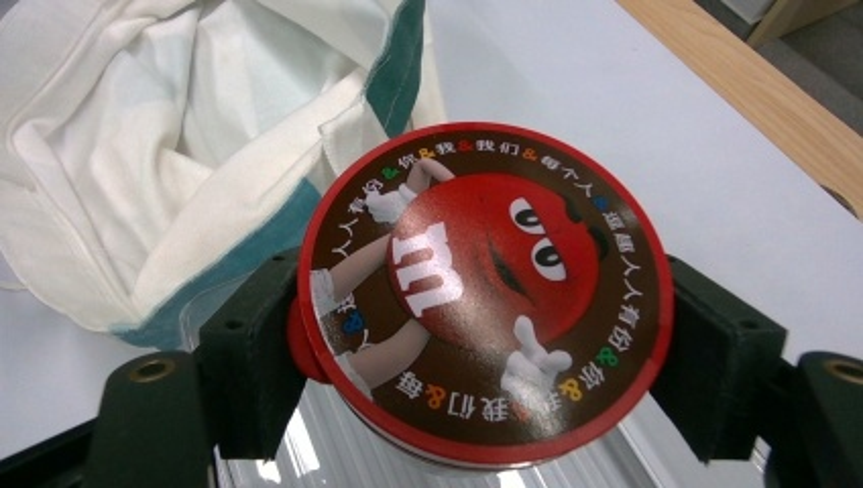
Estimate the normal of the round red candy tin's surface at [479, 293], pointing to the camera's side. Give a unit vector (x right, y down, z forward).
x=0.02, y=-0.43, z=-0.90

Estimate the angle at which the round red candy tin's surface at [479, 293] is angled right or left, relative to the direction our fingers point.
1° right

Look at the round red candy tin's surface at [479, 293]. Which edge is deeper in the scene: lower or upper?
the upper edge

